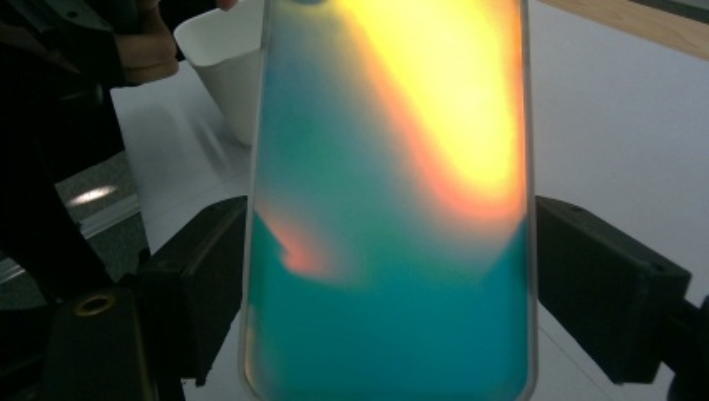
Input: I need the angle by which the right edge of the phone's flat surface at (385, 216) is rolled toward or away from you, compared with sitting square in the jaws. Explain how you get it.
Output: Normal (right, down, forward): x=0.00, y=-0.11, z=-0.99
Line between the fingertips: x=1.00, y=0.01, z=0.01
Result: 0°
